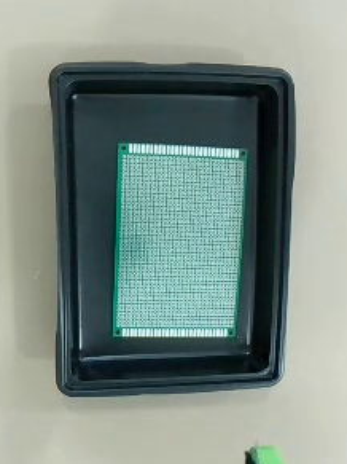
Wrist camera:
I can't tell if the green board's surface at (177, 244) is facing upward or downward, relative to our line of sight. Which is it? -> Down
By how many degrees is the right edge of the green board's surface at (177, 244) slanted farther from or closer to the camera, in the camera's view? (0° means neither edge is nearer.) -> 11 deg farther
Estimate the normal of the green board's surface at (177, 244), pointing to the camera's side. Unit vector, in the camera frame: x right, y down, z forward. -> (0.17, 0.13, -0.98)
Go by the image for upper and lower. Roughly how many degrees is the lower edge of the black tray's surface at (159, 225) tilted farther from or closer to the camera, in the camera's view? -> 7 deg farther
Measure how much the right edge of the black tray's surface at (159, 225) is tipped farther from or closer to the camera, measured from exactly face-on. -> 9 deg farther
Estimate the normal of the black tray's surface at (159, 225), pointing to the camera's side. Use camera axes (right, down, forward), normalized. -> (0.18, 0.13, -0.98)
